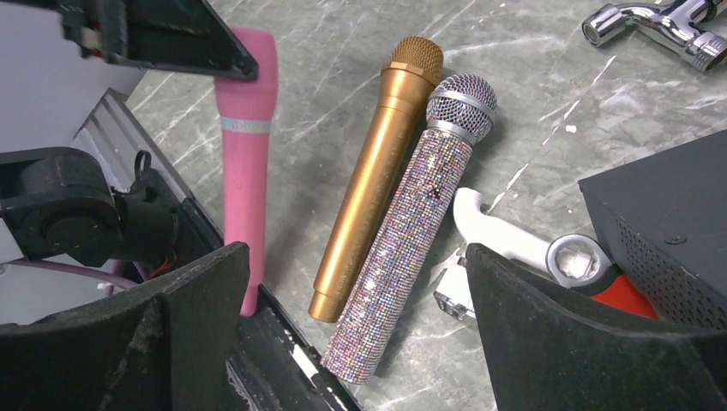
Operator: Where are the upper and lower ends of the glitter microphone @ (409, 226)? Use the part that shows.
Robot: (477, 76) and (339, 377)
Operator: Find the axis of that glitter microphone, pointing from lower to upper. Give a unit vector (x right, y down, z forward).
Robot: [0.42, -0.91, -0.01]
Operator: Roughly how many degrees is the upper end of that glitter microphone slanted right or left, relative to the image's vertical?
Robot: 25 degrees right
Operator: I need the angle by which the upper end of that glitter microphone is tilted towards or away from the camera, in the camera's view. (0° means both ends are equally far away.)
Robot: 1 degree towards the camera
